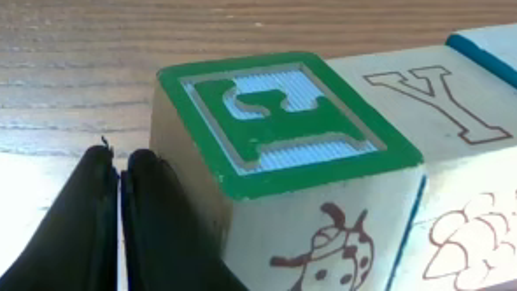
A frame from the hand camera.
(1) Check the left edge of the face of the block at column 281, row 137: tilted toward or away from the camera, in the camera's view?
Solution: Toward the camera
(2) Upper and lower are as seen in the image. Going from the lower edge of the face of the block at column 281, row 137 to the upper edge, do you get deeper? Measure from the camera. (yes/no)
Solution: Yes
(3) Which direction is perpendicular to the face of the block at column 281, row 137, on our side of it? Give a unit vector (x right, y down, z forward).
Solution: x=0.14, y=-0.73, z=-0.66
